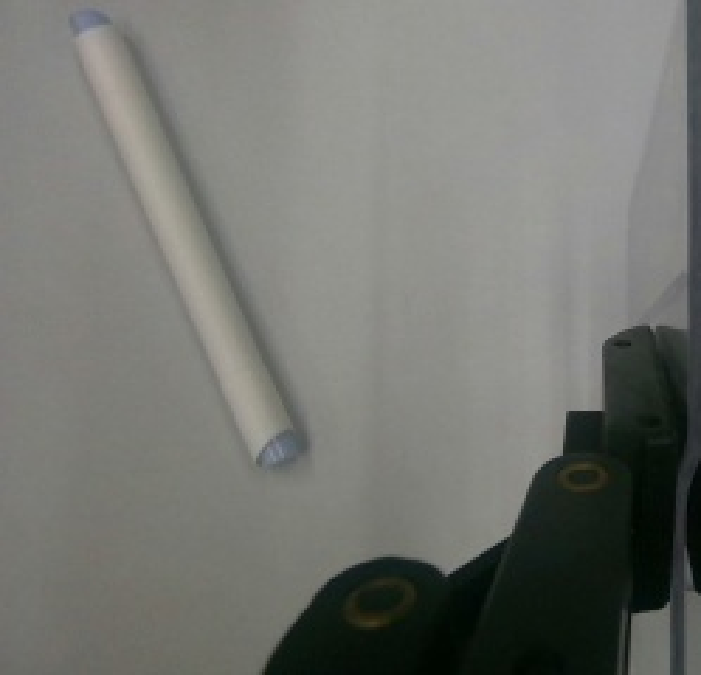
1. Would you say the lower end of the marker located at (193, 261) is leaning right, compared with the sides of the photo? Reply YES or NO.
YES
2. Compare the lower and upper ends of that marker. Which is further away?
The upper end
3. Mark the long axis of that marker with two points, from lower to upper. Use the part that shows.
(279, 464) and (85, 9)
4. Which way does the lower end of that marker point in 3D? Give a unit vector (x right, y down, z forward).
x=0.37, y=0.91, z=-0.21
